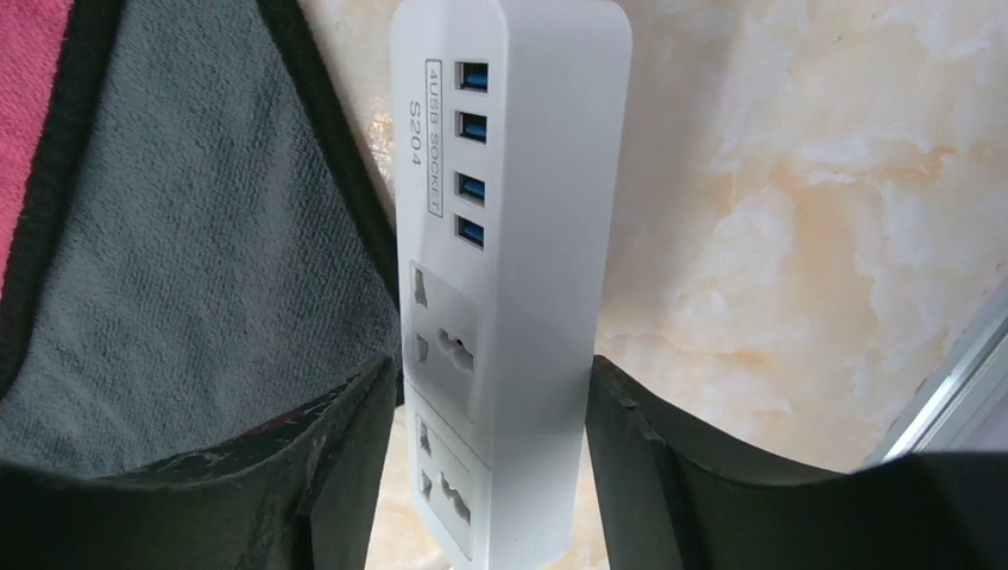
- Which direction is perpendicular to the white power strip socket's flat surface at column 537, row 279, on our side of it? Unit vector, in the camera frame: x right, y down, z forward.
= (0.35, 0.37, -0.86)
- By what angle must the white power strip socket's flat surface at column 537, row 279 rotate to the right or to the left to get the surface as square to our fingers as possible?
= turn it 22° left
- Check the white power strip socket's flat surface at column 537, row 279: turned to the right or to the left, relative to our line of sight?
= right
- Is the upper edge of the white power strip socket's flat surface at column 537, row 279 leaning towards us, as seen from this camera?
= yes
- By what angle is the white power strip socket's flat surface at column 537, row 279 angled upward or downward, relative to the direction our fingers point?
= 26° up
